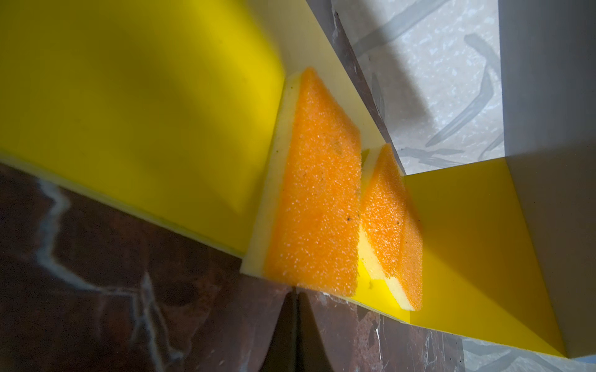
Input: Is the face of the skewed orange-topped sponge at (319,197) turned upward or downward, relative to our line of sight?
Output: Up.
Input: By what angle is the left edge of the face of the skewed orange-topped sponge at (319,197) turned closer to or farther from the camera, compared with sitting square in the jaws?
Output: 42 deg closer.
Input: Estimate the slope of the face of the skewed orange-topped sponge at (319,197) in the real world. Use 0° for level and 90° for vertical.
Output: 6 deg.
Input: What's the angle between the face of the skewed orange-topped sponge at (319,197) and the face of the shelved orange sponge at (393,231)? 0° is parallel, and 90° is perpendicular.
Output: 5 deg.
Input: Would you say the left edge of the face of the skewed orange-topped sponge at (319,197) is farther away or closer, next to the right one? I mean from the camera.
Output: Closer.
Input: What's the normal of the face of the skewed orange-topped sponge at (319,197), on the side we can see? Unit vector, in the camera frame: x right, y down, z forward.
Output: [0.68, -0.20, -0.70]
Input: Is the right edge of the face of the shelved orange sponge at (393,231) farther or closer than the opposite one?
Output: Farther.
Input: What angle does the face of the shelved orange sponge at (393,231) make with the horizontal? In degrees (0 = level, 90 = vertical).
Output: 2 deg.
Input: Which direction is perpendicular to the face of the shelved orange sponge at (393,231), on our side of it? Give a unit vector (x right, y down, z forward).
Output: [0.73, -0.16, -0.66]
